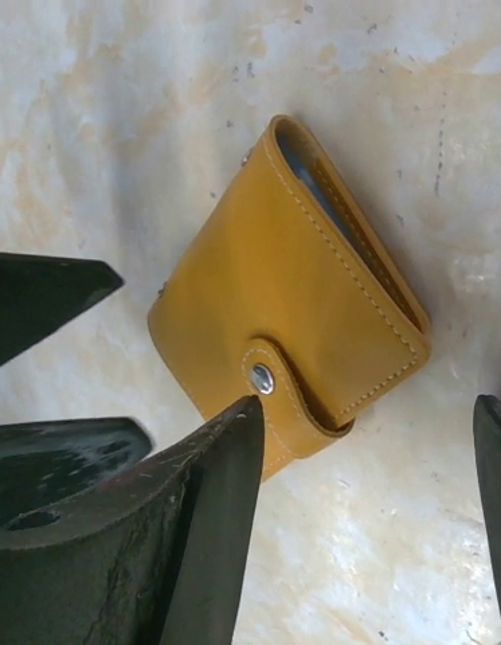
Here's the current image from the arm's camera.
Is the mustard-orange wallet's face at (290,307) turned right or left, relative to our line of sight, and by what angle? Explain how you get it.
Normal (right, down, forward): [-0.75, 0.28, -0.59]
Result: 48° left
